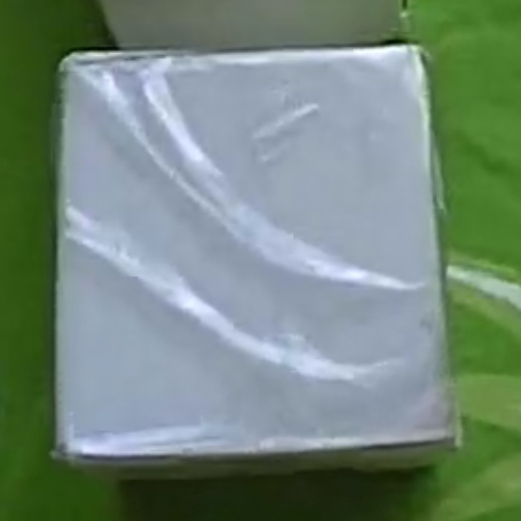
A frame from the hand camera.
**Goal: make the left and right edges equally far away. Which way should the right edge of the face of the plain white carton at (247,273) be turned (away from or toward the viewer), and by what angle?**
Turn it 5 deg away from the viewer.

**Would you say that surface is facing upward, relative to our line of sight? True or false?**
True.

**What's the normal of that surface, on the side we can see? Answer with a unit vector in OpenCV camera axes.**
[-0.07, -0.22, -0.97]

